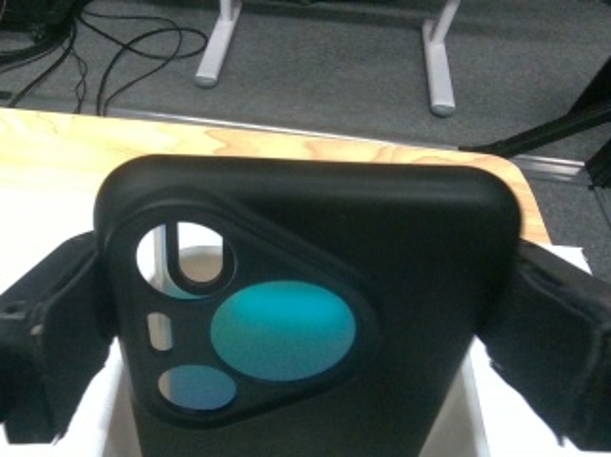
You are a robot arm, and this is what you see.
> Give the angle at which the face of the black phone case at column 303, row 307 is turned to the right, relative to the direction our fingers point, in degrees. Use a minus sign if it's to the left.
-1
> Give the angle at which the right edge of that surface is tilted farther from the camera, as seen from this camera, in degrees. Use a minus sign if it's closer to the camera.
6
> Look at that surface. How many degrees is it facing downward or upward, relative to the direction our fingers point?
10 deg down
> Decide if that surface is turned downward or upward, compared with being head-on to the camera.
down
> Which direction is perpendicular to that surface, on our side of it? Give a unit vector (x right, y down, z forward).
x=0.10, y=0.45, z=-0.89
